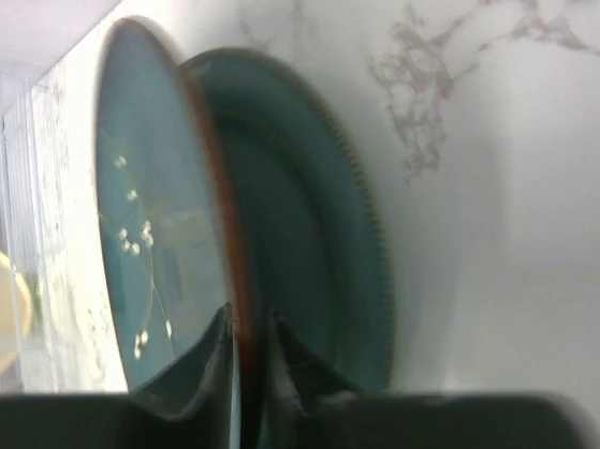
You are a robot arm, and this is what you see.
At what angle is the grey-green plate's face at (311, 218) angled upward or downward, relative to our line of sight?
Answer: downward by 4°
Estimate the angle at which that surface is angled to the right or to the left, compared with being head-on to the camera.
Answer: to the left by 39°
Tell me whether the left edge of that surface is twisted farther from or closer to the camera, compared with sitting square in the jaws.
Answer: farther from the camera
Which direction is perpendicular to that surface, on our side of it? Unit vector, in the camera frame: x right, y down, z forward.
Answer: [-0.65, 0.07, -0.76]
